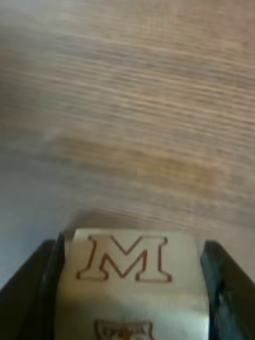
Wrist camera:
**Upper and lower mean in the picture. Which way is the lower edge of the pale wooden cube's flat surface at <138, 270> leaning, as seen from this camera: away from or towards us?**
towards us

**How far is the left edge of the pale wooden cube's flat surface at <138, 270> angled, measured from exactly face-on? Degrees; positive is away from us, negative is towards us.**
1

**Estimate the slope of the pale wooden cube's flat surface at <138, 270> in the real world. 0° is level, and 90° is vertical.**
77 degrees

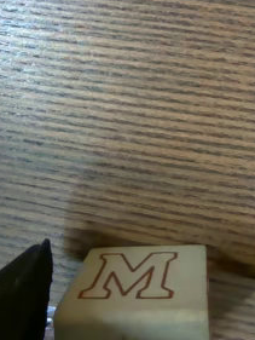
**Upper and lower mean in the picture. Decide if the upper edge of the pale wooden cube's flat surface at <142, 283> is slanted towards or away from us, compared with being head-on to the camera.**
away from us

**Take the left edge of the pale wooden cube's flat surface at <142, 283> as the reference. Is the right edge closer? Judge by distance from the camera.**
yes

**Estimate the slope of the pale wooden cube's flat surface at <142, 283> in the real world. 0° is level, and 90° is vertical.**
89 degrees

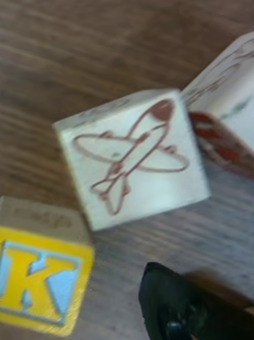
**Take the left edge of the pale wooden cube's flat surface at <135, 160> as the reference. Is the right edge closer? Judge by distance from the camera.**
no

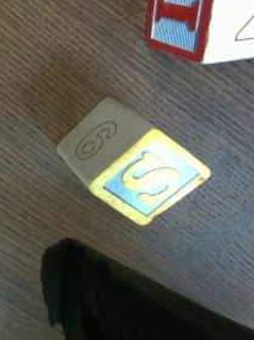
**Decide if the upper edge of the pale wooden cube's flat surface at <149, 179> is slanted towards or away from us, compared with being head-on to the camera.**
towards us

